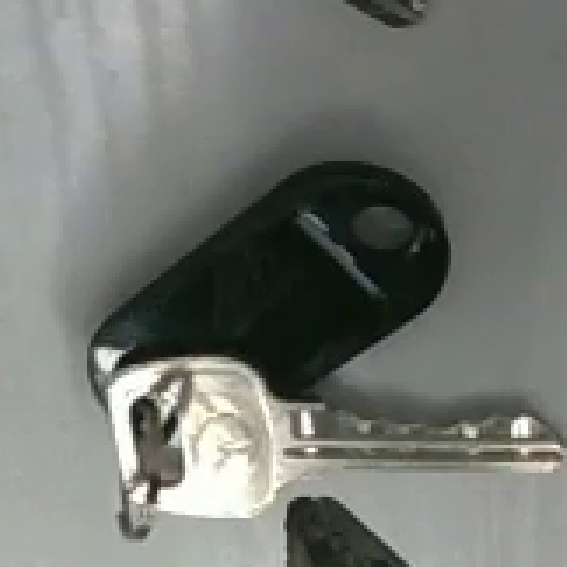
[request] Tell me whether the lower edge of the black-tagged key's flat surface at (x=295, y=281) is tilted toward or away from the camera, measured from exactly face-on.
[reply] away from the camera
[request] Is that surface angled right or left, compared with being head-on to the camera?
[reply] left
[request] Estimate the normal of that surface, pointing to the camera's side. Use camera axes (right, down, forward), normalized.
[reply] x=-0.19, y=0.44, z=-0.88
